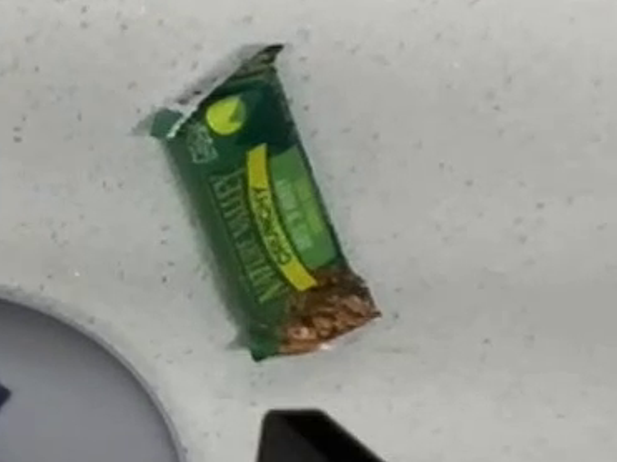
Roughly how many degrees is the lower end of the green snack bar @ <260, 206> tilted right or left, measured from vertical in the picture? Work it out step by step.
Ends: lower <309, 349>; upper <211, 65>
Result: right by 19 degrees
